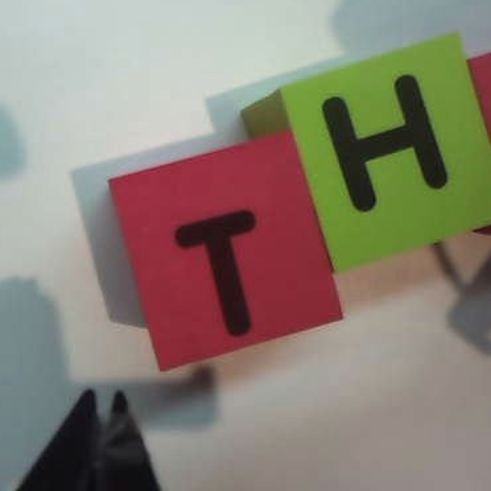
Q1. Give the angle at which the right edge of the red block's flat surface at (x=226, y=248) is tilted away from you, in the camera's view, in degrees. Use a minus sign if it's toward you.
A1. 10

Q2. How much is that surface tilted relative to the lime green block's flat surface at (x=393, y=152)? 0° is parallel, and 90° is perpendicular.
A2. 0°.

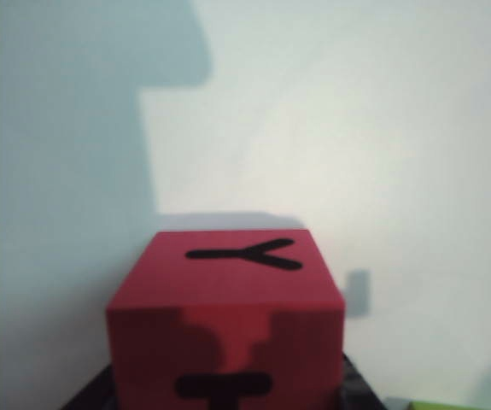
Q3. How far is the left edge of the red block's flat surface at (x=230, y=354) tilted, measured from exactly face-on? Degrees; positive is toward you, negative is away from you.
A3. -1

